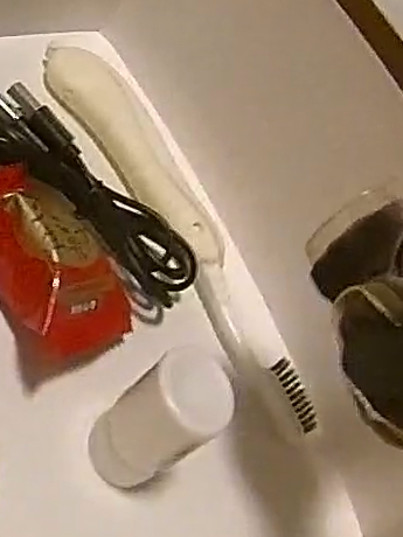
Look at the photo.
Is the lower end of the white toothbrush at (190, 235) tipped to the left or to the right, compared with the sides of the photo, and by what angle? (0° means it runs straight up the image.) 31 degrees right
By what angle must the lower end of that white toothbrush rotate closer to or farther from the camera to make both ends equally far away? turn it 5 degrees farther from the camera
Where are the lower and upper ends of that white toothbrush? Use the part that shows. (298, 442) and (58, 40)
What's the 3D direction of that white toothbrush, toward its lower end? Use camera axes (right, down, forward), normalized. [0.53, 0.84, -0.04]
